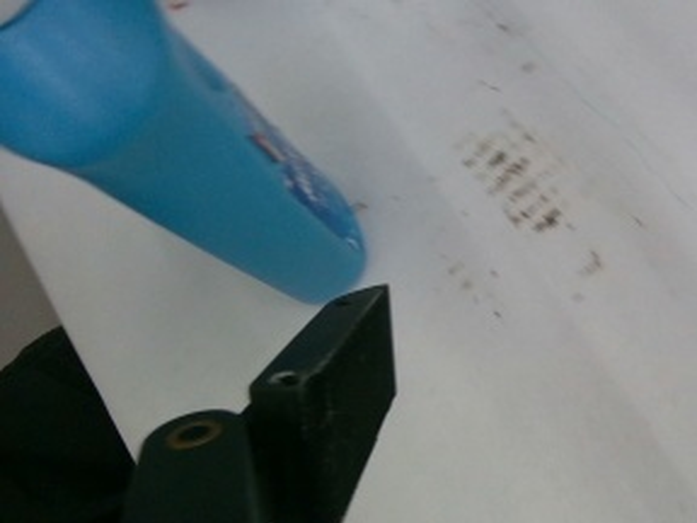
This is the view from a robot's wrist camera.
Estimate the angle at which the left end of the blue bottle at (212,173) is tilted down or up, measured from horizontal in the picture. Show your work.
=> Ends: left (3,20); right (356,278)
Result: 36° up.
